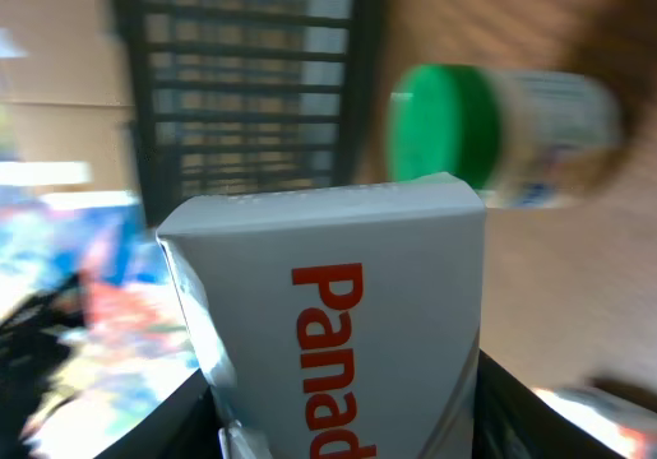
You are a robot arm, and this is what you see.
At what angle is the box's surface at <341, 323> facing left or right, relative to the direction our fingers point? 3° right
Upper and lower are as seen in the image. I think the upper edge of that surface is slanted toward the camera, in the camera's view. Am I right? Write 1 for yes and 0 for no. 1
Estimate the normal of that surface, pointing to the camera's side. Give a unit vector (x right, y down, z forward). [0.04, 0.30, -0.95]
